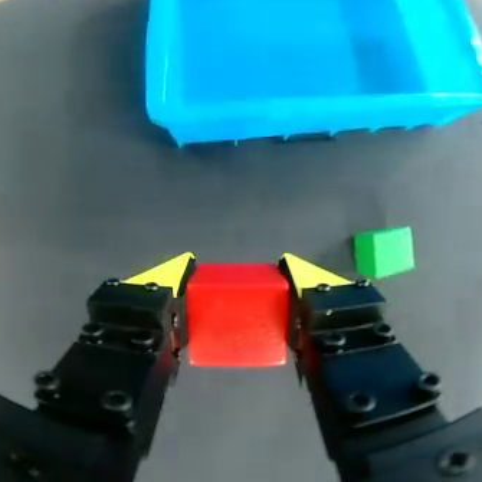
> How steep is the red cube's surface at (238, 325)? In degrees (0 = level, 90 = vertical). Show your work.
Normal (right, down, forward): [0.00, 0.14, -0.99]
Up: [0.06, 0.06, -1.00]
Result: 5°
